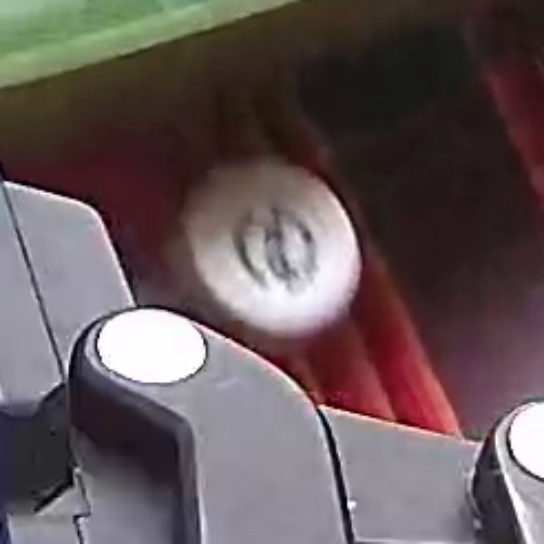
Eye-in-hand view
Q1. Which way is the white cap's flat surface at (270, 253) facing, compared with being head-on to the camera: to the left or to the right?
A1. To the right

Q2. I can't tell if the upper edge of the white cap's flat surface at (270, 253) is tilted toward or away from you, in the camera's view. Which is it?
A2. Away from me

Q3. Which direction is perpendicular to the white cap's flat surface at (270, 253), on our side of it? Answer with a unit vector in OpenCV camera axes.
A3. [0.40, -0.42, -0.81]

